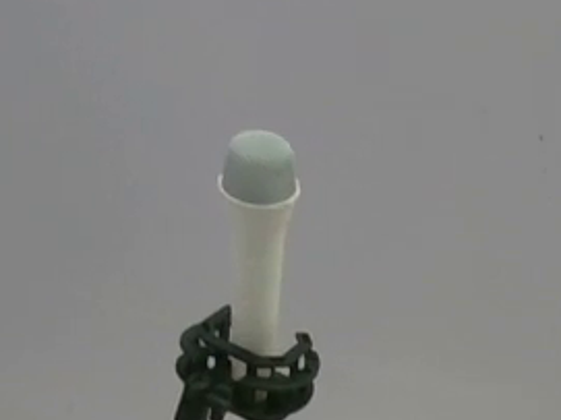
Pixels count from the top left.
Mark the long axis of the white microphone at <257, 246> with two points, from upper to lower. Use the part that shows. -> <257, 132> and <256, 354>
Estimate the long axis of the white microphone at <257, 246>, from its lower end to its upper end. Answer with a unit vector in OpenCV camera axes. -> (0.04, -0.79, -0.62)
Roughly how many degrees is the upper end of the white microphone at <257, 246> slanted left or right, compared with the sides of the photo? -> 0 degrees.
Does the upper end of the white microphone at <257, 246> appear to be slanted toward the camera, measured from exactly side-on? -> Yes.
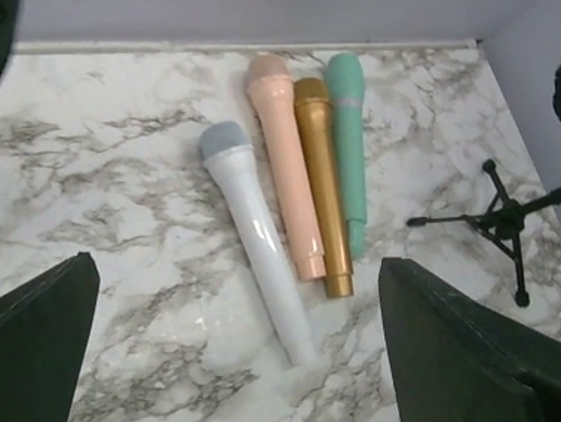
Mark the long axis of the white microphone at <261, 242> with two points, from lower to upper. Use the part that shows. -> <305, 363> and <218, 123>
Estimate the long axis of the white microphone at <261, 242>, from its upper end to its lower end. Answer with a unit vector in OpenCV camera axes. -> (0.35, 0.94, -0.07)
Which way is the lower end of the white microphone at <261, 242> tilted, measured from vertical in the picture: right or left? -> Right.
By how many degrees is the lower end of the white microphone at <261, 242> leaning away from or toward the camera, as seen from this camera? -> 2 degrees toward.
